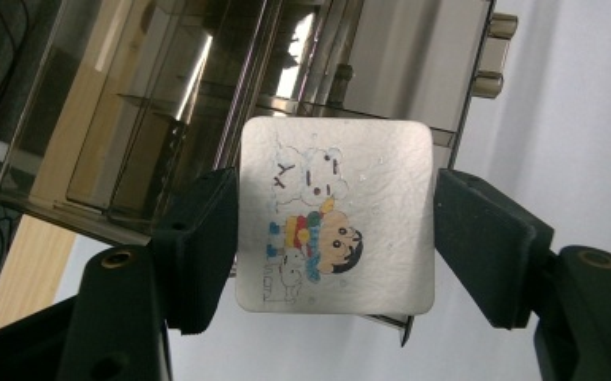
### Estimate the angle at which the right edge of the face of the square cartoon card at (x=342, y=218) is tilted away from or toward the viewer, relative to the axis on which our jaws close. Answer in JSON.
{"direction": "toward", "degrees": 1}

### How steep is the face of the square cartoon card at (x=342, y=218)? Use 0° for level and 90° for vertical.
16°

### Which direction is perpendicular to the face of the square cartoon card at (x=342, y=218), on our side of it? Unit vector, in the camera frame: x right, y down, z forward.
x=-0.04, y=-0.06, z=-1.00

